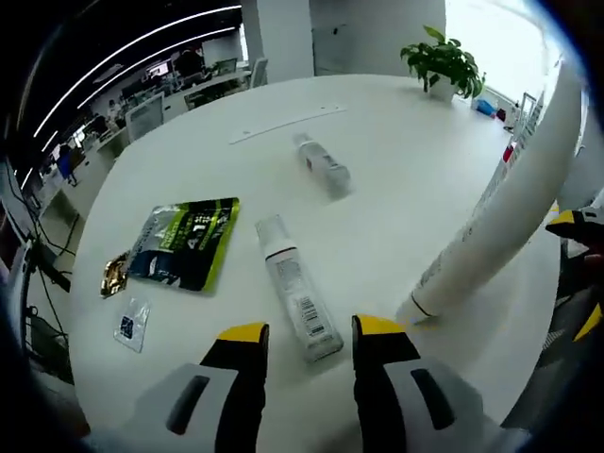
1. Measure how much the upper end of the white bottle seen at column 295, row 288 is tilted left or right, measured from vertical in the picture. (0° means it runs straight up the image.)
25° left
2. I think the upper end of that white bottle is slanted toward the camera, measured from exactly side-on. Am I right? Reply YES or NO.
NO
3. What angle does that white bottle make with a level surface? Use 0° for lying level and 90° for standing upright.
3°
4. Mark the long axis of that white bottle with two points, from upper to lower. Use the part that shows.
column 265, row 219 and column 328, row 355
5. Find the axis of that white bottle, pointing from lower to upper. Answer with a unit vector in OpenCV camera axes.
(-0.39, -0.66, 0.65)
